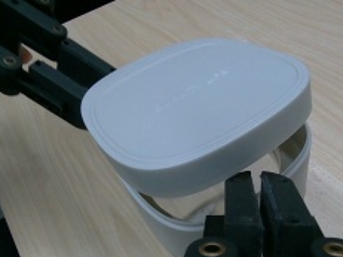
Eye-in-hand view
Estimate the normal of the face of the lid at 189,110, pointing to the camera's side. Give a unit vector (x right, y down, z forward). x=-0.30, y=-0.73, z=-0.61
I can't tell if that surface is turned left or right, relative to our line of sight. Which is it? Left.
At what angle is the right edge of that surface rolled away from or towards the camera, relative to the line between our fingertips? 11 degrees towards the camera.
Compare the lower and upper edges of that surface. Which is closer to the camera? The lower edge.
